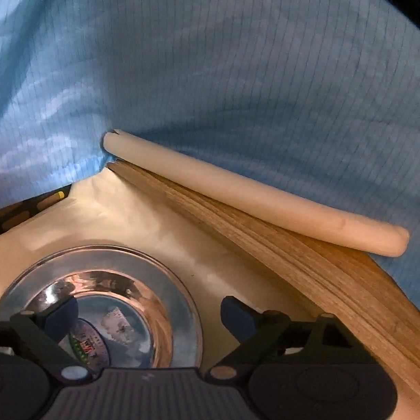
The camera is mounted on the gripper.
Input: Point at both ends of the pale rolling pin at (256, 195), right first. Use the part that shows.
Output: (400, 262) and (100, 147)
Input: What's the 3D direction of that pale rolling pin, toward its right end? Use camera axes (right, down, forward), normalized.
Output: x=0.90, y=0.34, z=-0.28
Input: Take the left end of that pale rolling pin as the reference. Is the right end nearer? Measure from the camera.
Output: yep
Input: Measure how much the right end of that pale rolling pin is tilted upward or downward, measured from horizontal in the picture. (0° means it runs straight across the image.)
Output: down by 21 degrees
